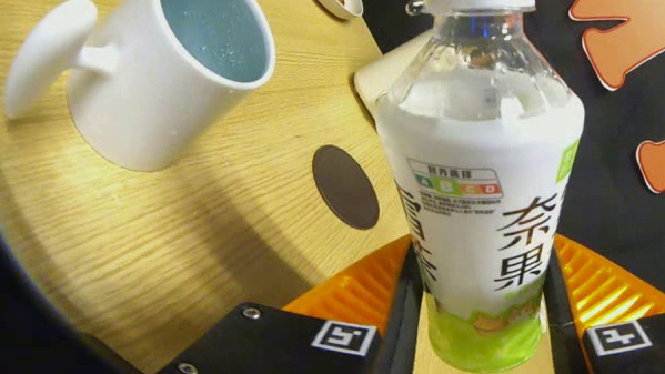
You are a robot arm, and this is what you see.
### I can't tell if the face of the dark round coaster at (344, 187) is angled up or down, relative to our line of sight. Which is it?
up

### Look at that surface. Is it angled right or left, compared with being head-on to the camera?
right

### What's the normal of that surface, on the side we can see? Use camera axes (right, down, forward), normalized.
[0.72, -0.39, -0.57]

